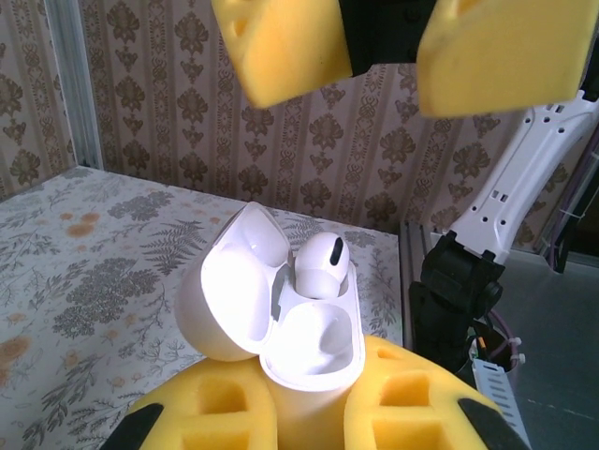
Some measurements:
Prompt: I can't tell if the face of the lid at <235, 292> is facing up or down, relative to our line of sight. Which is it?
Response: Up

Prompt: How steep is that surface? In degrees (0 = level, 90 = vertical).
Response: 48°

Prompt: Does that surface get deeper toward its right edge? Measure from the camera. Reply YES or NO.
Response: YES

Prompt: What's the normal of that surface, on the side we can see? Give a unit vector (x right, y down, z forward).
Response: (0.82, -0.51, -0.24)

